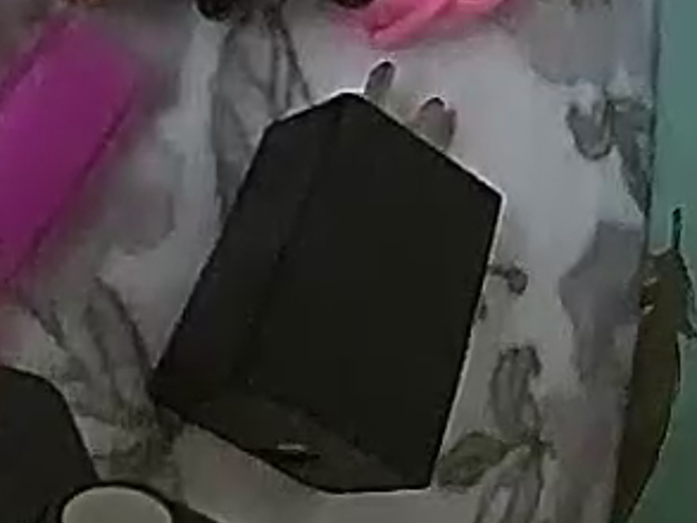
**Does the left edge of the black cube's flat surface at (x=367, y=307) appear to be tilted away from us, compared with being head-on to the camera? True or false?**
false

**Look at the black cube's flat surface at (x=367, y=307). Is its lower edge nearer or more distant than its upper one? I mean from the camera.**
nearer

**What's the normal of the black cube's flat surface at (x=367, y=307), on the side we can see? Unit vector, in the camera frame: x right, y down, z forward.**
x=0.60, y=-0.17, z=-0.78

